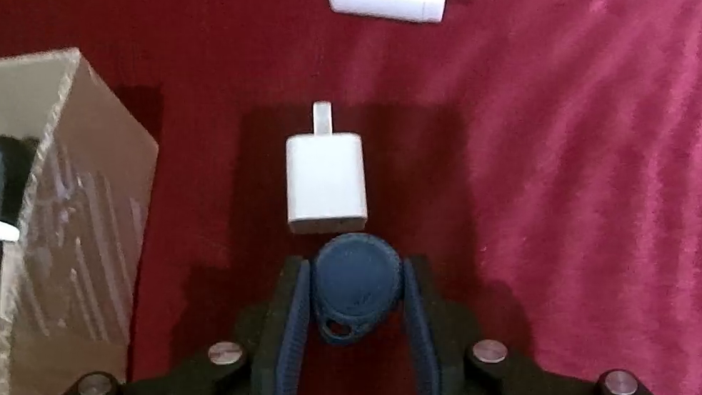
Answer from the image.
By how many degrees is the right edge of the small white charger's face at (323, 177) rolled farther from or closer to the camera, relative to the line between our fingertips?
0 degrees

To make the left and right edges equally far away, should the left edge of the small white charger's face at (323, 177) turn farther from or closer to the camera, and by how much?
Turn it closer to the camera by 5 degrees

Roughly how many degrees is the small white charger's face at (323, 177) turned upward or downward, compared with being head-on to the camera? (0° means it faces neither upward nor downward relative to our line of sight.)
Upward by 15 degrees

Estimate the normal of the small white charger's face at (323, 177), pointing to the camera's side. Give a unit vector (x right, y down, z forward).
[-0.02, -0.22, -0.98]

